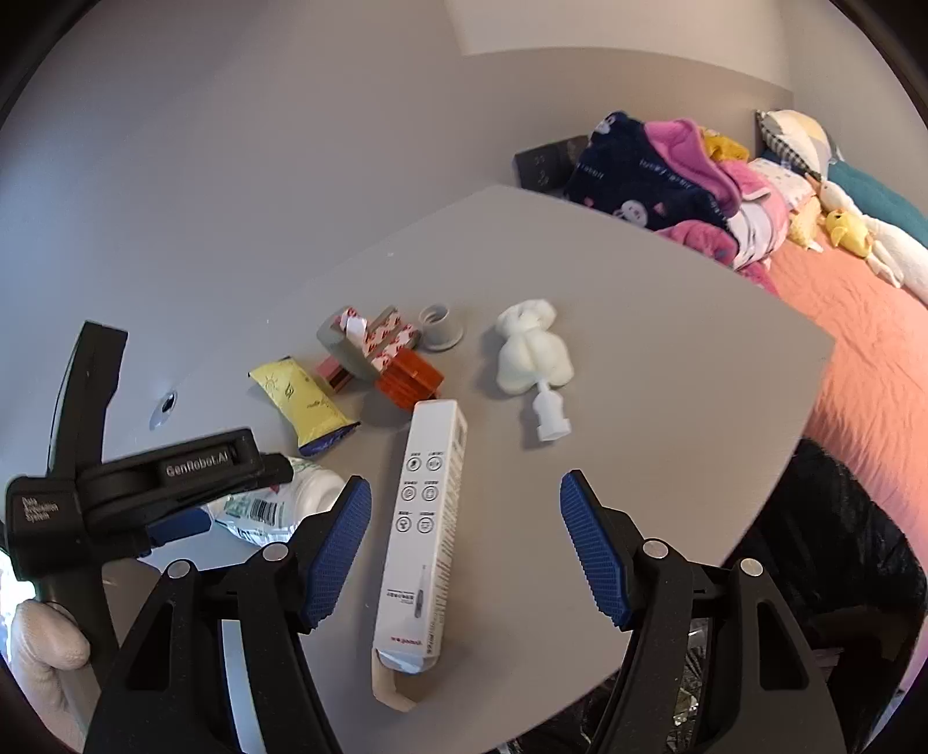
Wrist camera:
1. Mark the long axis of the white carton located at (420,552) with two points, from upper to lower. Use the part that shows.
(445,399) and (398,701)
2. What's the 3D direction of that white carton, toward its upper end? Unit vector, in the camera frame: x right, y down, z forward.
(0.11, -0.76, 0.65)
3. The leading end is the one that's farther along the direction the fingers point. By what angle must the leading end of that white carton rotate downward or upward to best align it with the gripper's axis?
Turn it 37 degrees down.
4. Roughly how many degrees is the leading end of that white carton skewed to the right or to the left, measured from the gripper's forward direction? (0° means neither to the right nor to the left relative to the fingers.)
7 degrees right.
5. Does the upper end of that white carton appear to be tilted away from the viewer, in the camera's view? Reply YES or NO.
YES
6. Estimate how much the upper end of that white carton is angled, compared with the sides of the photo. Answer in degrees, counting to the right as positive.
9
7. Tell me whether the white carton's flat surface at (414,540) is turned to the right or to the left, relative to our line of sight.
Left.
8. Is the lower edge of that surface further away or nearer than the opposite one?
Nearer.
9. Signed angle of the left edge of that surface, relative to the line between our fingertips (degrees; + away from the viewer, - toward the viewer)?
16
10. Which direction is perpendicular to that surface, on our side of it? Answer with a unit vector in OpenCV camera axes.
(-0.27, -0.64, -0.72)
